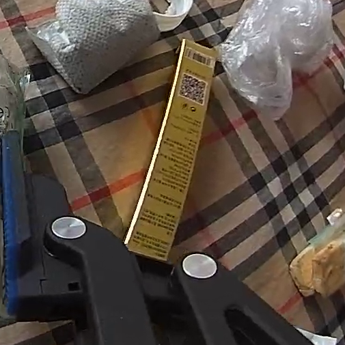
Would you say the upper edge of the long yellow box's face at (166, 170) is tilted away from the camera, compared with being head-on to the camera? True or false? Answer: true
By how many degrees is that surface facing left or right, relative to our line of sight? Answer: 24° right
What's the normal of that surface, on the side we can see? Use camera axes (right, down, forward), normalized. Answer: x=0.39, y=-0.31, z=-0.87
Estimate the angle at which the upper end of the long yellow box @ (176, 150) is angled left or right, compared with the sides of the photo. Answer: 15° right
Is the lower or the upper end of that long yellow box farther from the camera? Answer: the upper end
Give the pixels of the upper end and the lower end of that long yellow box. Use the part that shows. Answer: (201, 41) and (141, 256)
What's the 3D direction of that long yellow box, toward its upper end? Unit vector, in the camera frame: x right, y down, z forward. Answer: x=0.24, y=-0.88, z=0.42
